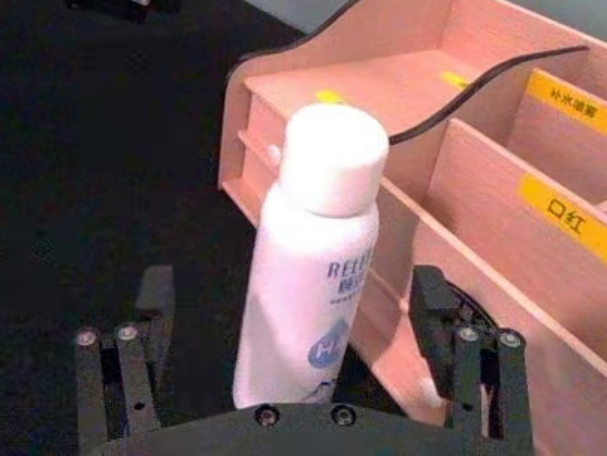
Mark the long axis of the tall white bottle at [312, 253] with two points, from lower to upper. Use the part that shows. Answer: [283, 419] and [339, 104]
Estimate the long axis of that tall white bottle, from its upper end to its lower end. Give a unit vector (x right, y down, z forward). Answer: [-0.14, 0.80, 0.59]
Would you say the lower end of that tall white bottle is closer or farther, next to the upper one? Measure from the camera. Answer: Farther
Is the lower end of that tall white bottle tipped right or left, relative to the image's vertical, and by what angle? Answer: Left by 10°
